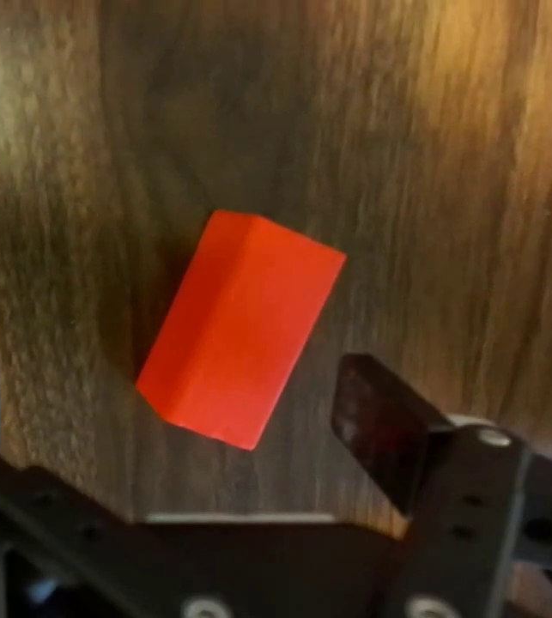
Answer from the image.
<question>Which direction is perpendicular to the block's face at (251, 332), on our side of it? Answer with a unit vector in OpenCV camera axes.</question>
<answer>[0.43, 0.17, -0.88]</answer>
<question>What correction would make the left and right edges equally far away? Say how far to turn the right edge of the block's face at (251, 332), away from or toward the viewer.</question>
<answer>turn it 24° toward the viewer</answer>
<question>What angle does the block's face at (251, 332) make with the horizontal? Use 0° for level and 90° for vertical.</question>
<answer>1°</answer>
